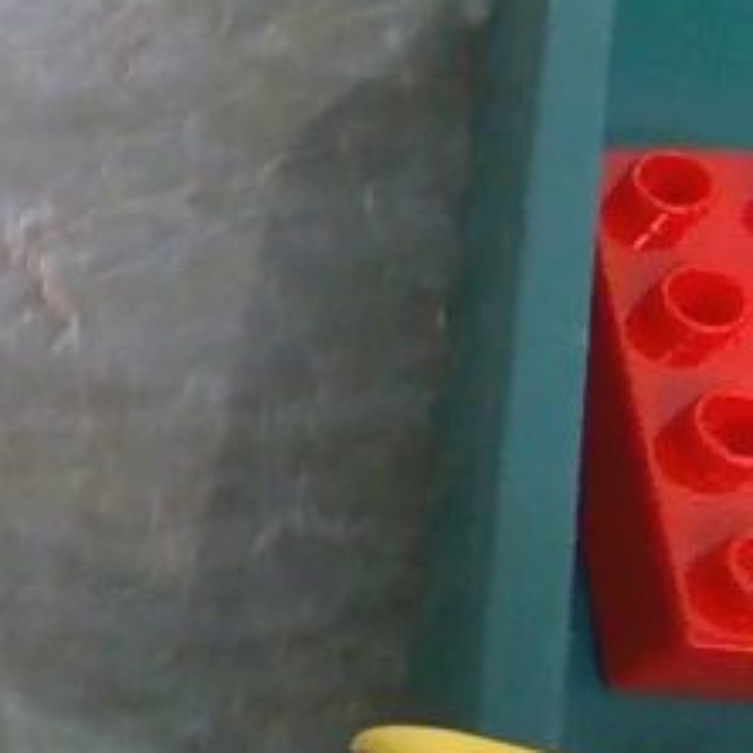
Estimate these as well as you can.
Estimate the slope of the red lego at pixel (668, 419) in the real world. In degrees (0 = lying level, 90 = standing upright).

4 degrees.

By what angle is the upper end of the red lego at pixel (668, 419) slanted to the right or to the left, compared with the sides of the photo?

1 degree left.

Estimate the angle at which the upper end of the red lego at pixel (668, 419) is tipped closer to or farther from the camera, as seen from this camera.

23 degrees farther.

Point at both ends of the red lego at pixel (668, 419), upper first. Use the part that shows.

(665, 150) and (671, 694)

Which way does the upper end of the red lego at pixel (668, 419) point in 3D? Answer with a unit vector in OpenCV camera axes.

(0.07, -0.91, 0.40)

